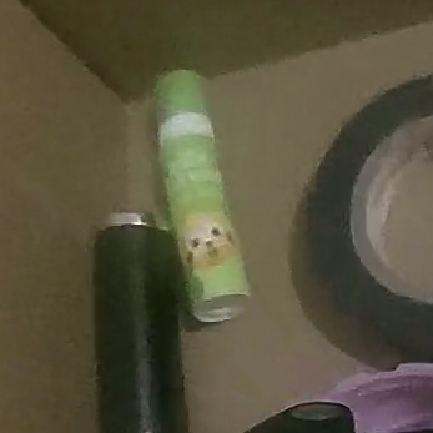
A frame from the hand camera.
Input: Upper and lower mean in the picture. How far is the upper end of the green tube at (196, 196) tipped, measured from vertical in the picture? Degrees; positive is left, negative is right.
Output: 12
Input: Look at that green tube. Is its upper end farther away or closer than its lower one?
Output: farther away
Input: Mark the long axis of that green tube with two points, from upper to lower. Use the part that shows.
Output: (174, 71) and (226, 320)
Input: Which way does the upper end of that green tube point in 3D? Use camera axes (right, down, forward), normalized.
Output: [-0.20, -0.87, 0.45]
